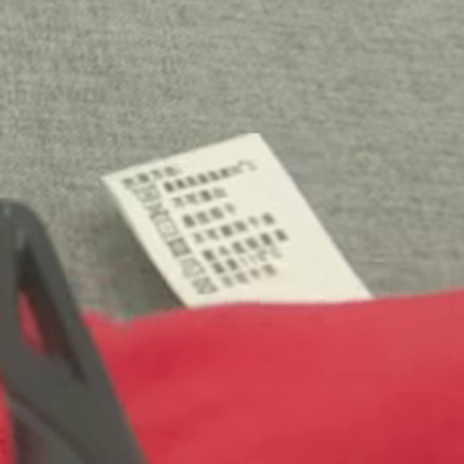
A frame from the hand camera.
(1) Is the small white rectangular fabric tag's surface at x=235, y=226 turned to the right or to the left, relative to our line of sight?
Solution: to the right
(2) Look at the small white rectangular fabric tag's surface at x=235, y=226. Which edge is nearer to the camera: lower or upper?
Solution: the lower edge
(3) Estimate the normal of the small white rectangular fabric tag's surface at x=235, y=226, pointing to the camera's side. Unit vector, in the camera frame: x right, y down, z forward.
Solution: [0.33, -0.60, -0.73]
